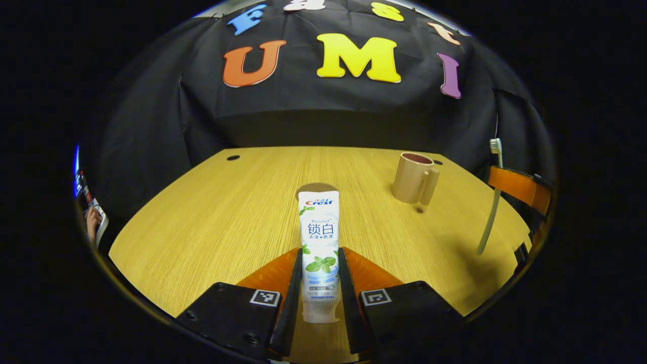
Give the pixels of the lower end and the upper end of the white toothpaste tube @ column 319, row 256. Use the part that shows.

column 321, row 323 and column 318, row 187

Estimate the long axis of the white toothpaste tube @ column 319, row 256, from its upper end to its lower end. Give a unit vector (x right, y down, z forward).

x=0.02, y=0.94, z=-0.35

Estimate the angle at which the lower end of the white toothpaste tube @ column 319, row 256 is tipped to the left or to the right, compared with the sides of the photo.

to the right by 1°

